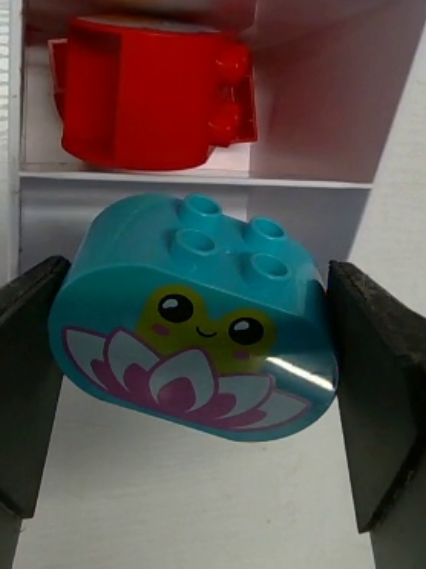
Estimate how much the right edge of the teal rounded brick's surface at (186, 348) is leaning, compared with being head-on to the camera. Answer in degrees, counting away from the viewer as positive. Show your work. Normal (right, down, forward): [-0.06, 0.53, -0.85]
Result: -7
